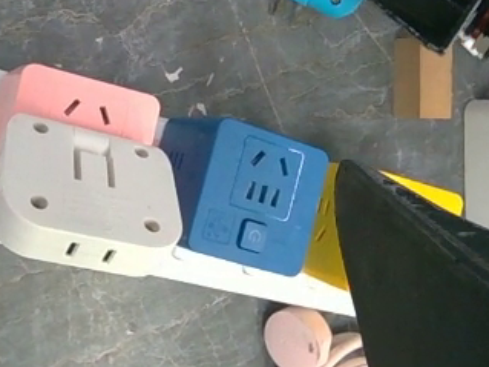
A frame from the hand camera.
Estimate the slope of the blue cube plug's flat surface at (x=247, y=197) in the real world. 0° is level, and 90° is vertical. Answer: 1 deg
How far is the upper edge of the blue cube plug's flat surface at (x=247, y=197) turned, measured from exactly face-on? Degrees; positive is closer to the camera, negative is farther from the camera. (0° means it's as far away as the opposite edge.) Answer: 7
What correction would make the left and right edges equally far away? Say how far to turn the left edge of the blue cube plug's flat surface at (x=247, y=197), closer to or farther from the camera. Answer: turn it farther from the camera by 29 deg
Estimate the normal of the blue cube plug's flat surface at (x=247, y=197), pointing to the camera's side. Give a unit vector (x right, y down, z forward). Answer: (0.48, 0.09, -0.87)
